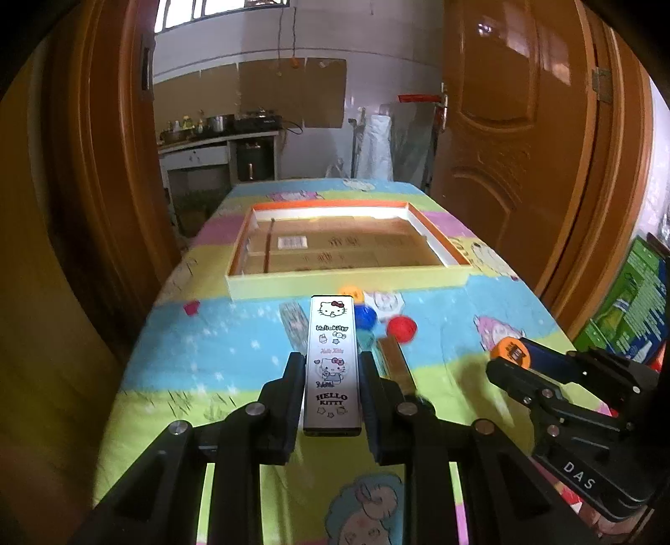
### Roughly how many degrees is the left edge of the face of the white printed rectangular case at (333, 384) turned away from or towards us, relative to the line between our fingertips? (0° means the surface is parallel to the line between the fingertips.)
0 degrees

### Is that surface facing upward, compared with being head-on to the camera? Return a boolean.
true

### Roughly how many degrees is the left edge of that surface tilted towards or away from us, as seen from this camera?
1 degree towards

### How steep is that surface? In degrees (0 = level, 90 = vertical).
7 degrees

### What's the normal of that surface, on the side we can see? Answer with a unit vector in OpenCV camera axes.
(0.02, -0.74, -0.67)

